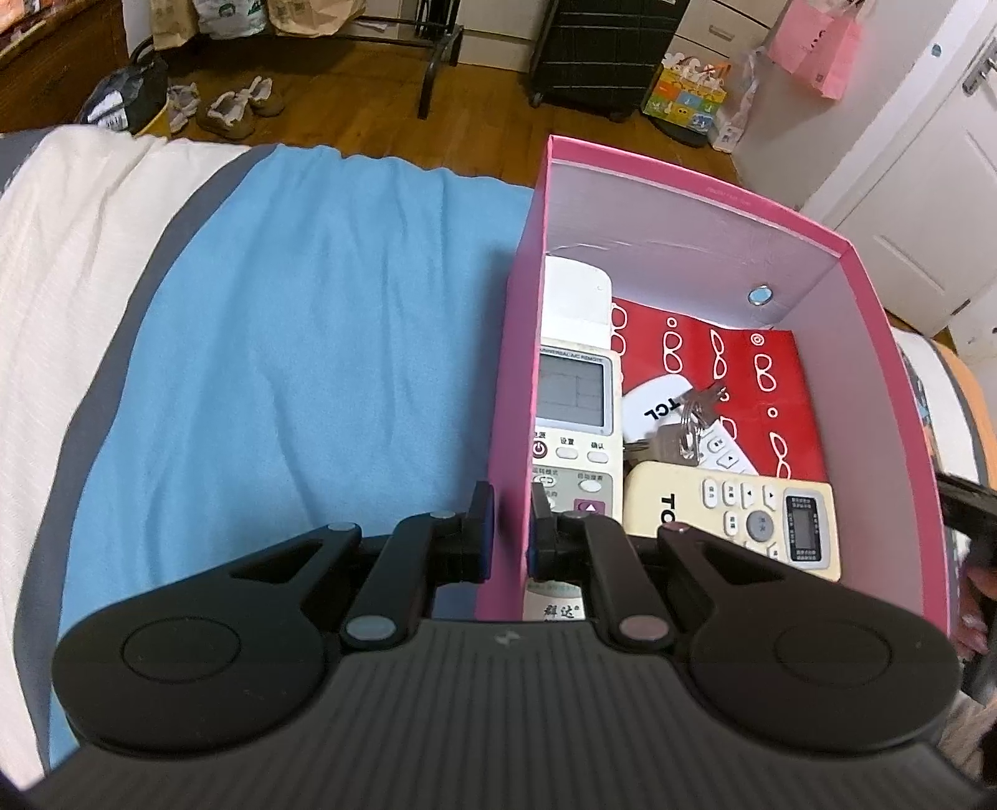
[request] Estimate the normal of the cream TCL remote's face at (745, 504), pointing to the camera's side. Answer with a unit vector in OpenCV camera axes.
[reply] (0.09, -0.48, -0.87)
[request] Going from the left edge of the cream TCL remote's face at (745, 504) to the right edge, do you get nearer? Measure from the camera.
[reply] No.
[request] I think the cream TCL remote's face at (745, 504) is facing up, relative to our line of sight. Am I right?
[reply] Yes.
